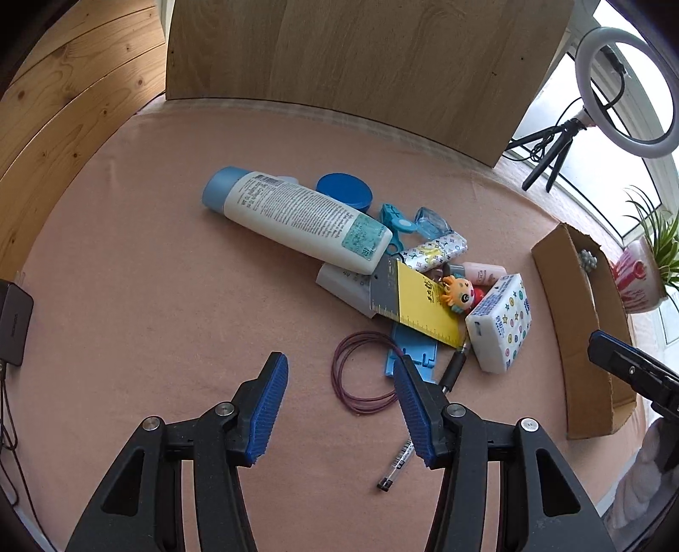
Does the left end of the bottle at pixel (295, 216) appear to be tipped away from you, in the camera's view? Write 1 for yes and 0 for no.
1
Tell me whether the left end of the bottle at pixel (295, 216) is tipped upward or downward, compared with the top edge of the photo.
upward
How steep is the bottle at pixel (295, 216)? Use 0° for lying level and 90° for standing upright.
9 degrees
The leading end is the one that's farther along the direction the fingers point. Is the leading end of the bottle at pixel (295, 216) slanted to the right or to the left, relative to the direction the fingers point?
to the left
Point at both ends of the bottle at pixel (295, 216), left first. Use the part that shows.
(207, 182) and (382, 256)
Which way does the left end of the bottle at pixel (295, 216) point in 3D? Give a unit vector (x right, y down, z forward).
[-0.88, -0.43, 0.18]
